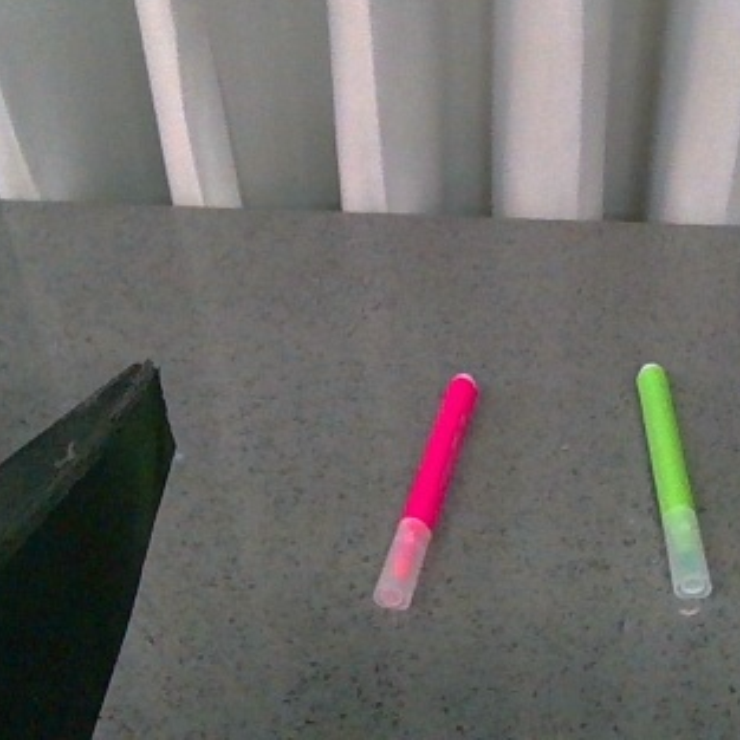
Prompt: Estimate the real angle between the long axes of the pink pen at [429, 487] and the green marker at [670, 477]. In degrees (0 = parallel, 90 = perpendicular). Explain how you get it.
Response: Ends: lower [389, 609]; upper [467, 374]
Axis, upper to lower (right, down, forward): [-0.30, 0.65, -0.70]
Other ends: upper [649, 364]; lower [694, 598]
Other axis, lower to upper: [0.12, -0.64, 0.76]
Result: 11°

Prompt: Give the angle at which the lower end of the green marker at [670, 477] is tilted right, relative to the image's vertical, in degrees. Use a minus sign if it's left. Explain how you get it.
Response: Ends: lower [694, 598]; upper [649, 364]
Result: 11

